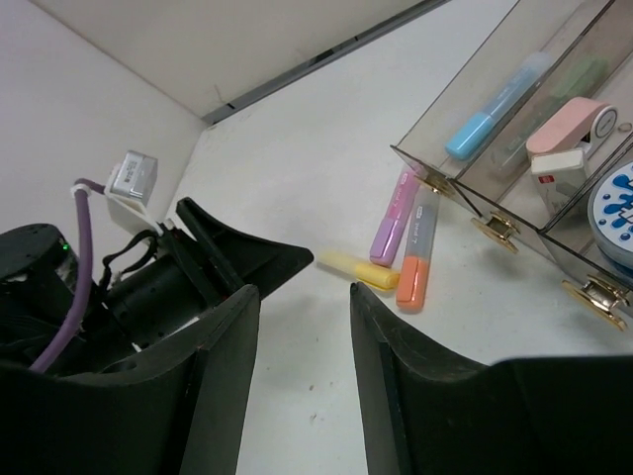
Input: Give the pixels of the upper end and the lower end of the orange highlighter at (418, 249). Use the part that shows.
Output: (427, 187) and (409, 311)
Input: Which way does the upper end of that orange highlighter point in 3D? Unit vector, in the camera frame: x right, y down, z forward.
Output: (0.25, -0.86, 0.45)
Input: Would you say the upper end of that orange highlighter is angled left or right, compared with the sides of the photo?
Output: right
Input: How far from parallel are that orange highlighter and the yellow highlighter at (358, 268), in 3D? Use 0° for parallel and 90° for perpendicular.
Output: 67 deg
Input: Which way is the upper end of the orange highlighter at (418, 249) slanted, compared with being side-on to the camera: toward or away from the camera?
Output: away from the camera
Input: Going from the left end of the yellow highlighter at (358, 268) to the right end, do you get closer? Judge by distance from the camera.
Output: yes
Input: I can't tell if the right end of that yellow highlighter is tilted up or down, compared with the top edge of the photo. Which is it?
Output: down
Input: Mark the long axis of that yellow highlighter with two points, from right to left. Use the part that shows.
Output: (397, 284) and (320, 252)
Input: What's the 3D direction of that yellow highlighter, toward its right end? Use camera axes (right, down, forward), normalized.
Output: (0.57, 0.21, -0.80)
